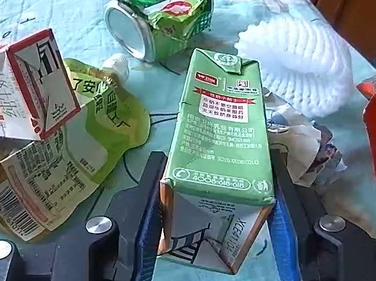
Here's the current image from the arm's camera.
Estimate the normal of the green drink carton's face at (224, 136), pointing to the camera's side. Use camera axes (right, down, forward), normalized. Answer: [0.17, -0.64, -0.75]
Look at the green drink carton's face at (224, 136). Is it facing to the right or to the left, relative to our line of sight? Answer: to the right
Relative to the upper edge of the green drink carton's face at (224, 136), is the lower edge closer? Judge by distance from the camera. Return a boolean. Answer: true
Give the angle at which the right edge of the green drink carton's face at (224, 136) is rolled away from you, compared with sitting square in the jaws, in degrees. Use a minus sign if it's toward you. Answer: 12
